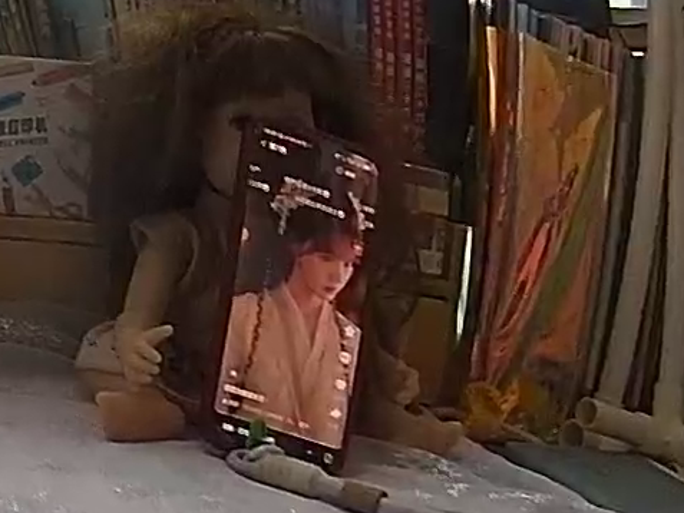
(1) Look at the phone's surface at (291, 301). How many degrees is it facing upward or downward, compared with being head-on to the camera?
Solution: Up by 8°
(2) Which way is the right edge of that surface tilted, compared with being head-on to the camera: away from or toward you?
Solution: Away
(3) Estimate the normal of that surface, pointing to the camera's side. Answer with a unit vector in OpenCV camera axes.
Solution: [0.42, -0.17, -0.89]
